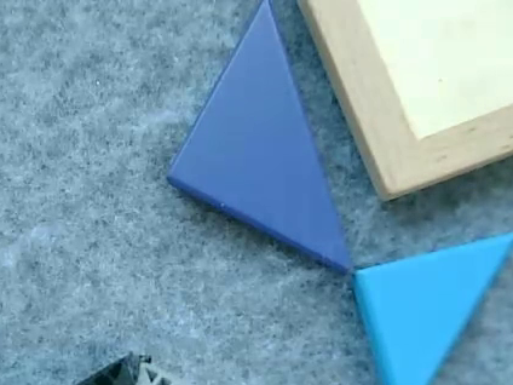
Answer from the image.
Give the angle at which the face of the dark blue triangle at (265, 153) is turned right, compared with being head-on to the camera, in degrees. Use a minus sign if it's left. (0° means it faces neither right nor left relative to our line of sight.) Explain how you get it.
Normal (right, down, forward): x=0.00, y=-0.24, z=-0.97
Result: 1

